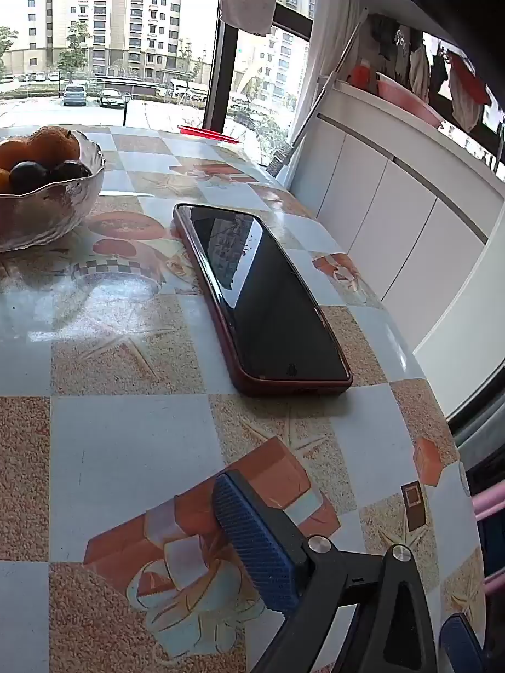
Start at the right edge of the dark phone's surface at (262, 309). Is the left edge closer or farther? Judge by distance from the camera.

Closer

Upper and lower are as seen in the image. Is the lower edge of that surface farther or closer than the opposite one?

Closer

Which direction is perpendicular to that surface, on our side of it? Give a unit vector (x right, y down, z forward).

x=0.38, y=-0.65, z=-0.65

